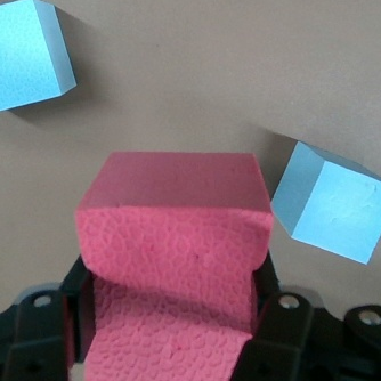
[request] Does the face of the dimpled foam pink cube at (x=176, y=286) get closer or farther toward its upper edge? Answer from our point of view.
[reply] closer
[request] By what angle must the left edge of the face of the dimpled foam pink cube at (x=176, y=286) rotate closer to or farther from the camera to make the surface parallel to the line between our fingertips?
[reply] turn it farther from the camera by 1°
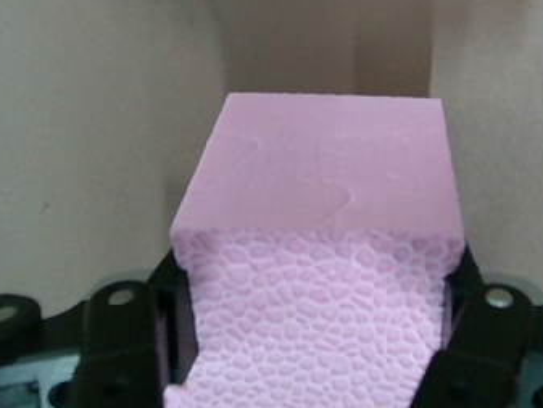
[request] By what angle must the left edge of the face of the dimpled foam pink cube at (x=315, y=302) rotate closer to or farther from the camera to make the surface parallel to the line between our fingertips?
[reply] turn it closer to the camera by 2°
